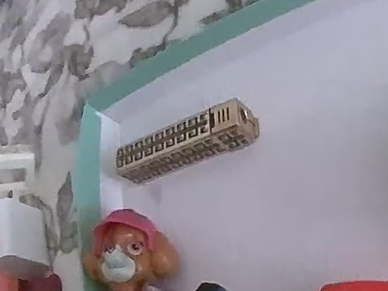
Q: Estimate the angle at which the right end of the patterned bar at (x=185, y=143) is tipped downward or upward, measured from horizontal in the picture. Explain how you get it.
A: Ends: right (x=256, y=115); left (x=116, y=173)
Result: Up by 22 deg
